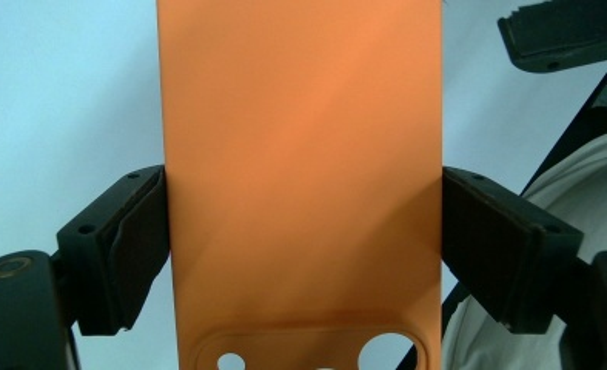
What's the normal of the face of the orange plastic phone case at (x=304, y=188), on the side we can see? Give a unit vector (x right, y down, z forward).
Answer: (0.10, 0.07, -0.99)
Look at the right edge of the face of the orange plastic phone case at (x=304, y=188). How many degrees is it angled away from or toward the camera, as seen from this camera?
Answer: 6° away
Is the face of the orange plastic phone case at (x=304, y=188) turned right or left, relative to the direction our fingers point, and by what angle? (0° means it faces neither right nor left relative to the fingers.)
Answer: 2° right
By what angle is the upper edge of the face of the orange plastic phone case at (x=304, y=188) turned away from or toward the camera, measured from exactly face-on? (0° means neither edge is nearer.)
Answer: 5° toward
